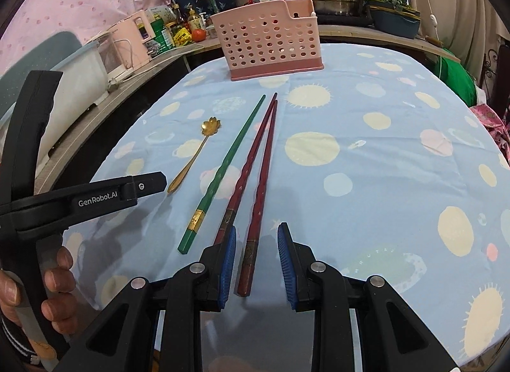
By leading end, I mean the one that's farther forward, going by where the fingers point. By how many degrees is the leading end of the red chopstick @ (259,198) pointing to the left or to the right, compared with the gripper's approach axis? 11° to the right.
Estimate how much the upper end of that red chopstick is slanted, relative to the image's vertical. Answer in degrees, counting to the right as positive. 10
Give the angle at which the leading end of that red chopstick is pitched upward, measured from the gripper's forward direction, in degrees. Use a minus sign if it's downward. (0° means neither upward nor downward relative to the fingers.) 37
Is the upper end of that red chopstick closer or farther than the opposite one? Farther.
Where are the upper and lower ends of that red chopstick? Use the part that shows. (276,100) and (242,296)
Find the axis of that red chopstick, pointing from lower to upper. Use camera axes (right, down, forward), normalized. (0.15, -0.79, 0.59)
